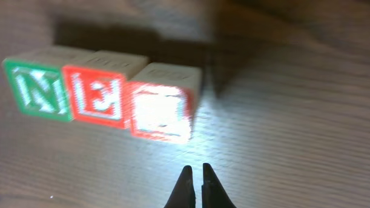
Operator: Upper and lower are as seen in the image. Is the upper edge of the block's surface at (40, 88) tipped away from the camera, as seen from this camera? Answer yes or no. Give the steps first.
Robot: Normal (right, down, forward): (-0.17, 0.45, -0.88)
Result: no
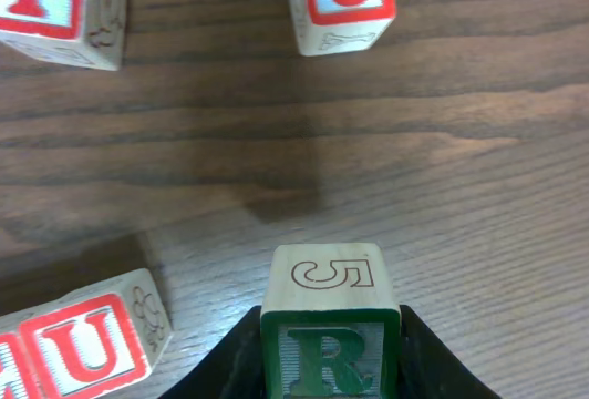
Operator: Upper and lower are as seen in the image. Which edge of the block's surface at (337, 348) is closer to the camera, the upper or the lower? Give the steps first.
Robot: Normal (right, down, forward): (-0.08, 0.17, -0.98)
Result: upper
